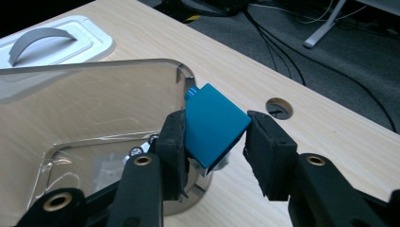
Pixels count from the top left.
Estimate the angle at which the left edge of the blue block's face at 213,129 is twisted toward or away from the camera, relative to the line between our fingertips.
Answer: away by 8°
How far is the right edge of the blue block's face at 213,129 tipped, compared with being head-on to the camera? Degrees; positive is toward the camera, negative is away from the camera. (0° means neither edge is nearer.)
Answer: 4
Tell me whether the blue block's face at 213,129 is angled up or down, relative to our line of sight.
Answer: up
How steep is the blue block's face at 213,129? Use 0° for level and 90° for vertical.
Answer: 21°
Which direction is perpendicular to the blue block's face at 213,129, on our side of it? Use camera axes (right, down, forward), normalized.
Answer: [-0.12, -0.31, -0.94]
